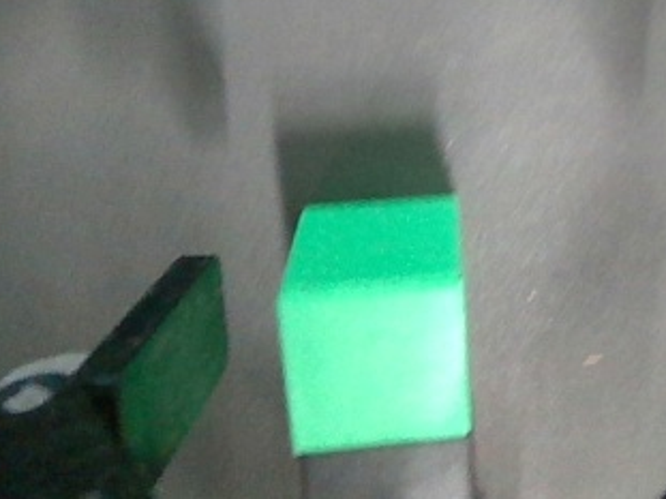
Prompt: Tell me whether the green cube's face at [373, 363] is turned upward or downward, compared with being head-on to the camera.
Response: down

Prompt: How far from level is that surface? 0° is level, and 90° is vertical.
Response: 4 deg

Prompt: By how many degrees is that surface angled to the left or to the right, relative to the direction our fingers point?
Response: right by 6 deg

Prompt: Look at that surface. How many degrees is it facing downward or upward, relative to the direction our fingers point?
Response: down by 7 deg

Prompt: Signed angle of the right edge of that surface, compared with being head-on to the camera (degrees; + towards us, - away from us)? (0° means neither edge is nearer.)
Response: 3

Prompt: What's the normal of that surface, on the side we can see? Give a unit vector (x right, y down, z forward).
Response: [-0.09, 0.48, -0.87]

